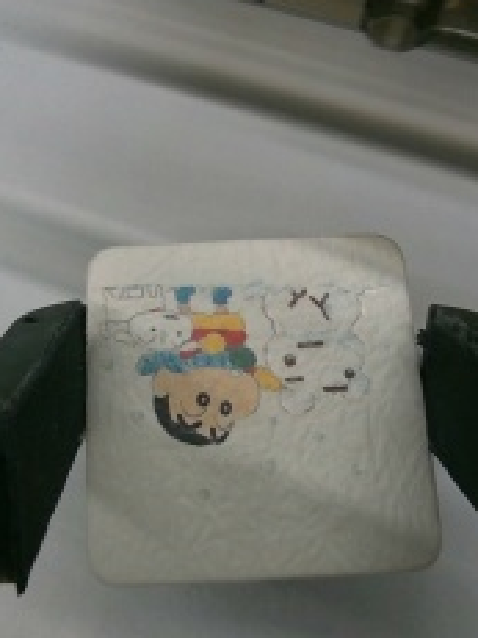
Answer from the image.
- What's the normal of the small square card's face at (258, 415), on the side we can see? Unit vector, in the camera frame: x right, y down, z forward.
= x=0.03, y=-0.23, z=-0.97
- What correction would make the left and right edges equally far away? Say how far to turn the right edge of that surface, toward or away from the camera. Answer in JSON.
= {"turn": "toward", "degrees": 4}
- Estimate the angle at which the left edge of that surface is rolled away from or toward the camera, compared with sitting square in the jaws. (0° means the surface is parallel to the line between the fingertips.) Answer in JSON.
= {"direction": "away", "degrees": 2}
